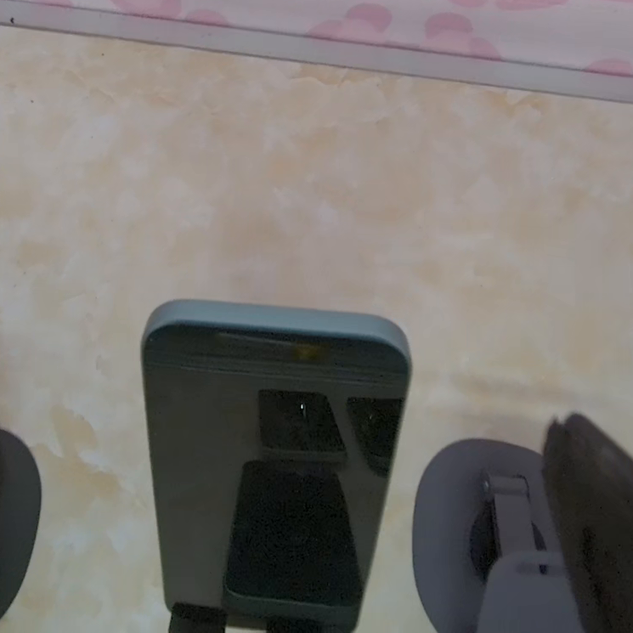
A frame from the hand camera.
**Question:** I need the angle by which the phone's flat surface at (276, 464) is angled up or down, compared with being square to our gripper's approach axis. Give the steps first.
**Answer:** Normal (right, down, forward): (-0.02, 0.71, -0.70)
Fingers: (-0.07, -0.70, 0.71)
Result: Down by 2 degrees.

